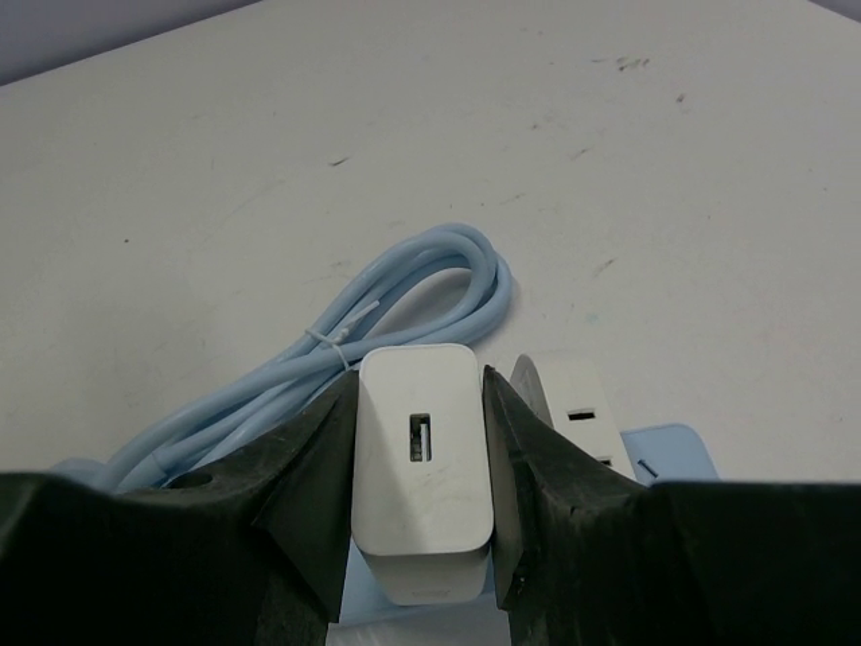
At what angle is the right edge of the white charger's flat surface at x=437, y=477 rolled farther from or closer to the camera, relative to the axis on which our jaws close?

farther from the camera by 4°

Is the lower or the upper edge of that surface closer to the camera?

the lower edge

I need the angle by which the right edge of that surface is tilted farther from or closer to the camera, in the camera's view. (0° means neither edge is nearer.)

farther from the camera by 3°

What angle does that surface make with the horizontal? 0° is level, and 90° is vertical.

7°

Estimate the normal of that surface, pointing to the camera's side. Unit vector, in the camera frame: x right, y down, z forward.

x=0.05, y=-0.55, z=-0.83

